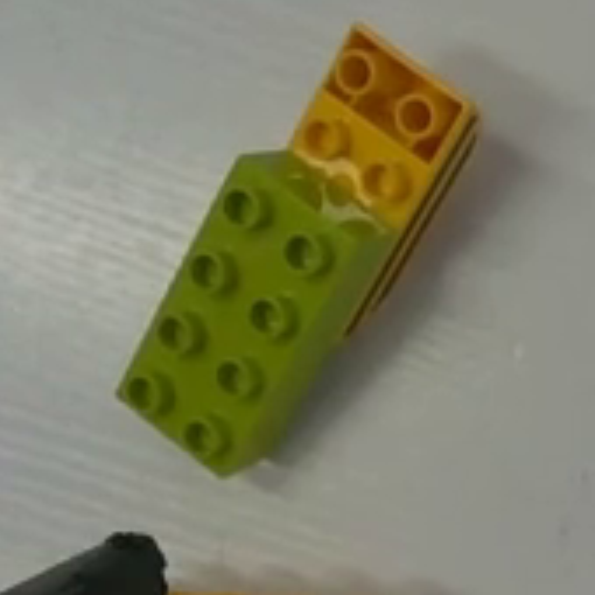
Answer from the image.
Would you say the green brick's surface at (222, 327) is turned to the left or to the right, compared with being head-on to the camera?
left
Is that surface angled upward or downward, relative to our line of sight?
down
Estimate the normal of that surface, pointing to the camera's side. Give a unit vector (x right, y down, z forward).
x=-0.44, y=0.14, z=-0.89
